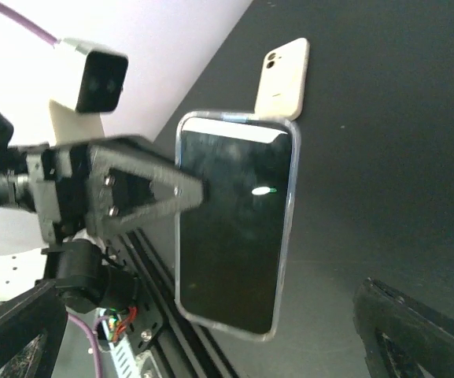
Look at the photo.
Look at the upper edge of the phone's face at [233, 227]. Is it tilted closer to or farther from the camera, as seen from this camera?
Closer

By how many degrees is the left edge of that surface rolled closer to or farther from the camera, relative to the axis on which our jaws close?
21° farther

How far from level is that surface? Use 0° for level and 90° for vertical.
44°

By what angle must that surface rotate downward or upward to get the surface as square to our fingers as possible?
Turn it 11° down

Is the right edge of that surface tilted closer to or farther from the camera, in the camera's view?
Closer

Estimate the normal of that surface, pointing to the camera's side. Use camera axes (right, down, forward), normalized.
(-0.30, 0.23, -0.92)

